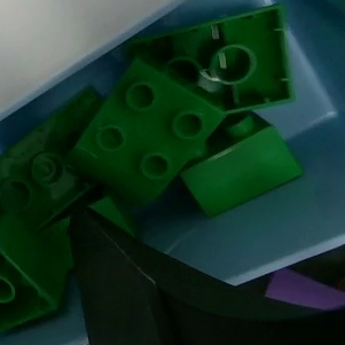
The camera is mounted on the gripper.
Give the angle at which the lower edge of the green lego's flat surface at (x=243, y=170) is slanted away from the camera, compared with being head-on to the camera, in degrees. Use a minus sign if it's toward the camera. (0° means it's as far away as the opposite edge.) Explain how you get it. Normal (right, down, forward): (0.05, 0.20, -0.98)
Result: 12
